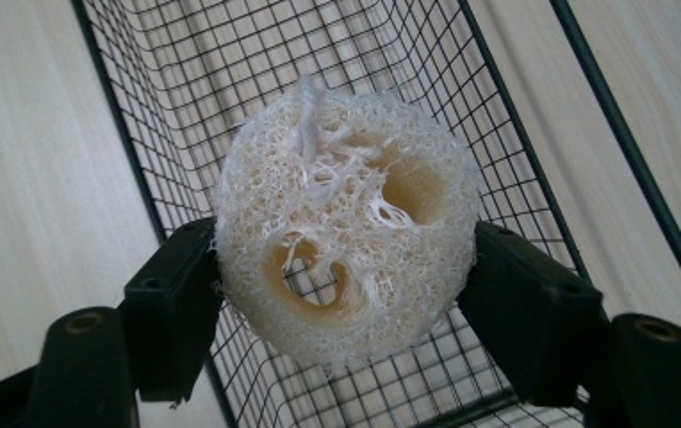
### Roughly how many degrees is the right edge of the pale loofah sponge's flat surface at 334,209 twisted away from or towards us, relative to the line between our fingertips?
away from us by 4°

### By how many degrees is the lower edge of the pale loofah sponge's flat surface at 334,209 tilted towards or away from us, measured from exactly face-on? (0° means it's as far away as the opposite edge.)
away from us by 6°

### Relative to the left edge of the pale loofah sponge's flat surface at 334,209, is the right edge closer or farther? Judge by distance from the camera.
farther

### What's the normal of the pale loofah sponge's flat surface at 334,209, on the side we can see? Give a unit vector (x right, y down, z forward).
(0.17, 0.11, -0.98)

